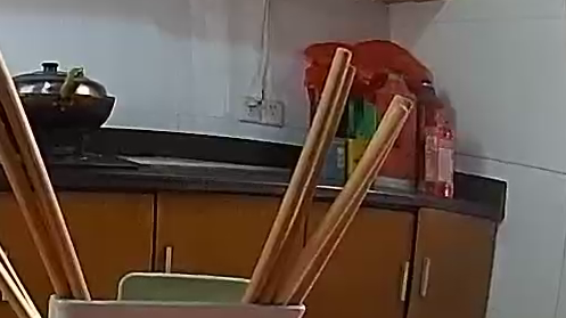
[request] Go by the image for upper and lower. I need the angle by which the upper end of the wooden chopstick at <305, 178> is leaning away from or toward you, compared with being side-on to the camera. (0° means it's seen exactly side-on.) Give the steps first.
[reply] Ends: upper <345, 49>; lower <256, 307>
Axis, lower to upper (right, down, forward): (0.36, -0.93, 0.05)
Result: Away from me by 2 deg.
